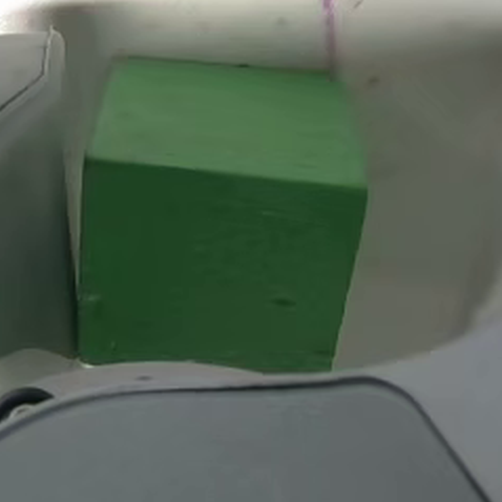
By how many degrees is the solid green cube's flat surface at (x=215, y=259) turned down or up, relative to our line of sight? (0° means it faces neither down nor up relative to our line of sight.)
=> 31 degrees down
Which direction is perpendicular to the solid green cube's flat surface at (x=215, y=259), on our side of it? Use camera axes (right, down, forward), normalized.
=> (0.01, 0.51, -0.86)
